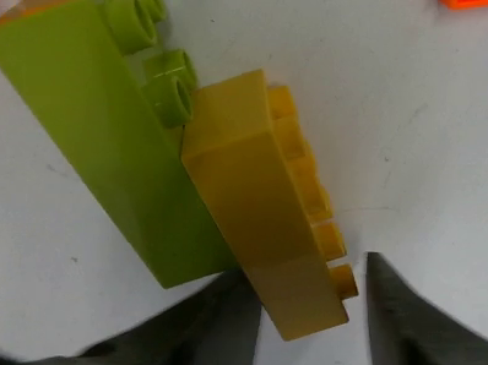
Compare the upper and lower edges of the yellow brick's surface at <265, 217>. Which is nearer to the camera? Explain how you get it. Normal (right, down, forward): [0.01, 0.54, -0.84]
Result: Upper
